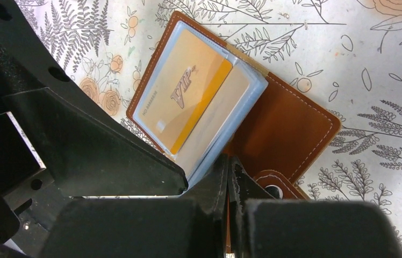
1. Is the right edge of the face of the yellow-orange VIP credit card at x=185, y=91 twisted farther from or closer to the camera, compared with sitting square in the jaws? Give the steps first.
Normal (right, down, forward): (-0.63, 0.00, -0.78)
Line between the fingertips: (0.99, -0.01, -0.13)
Result: closer to the camera
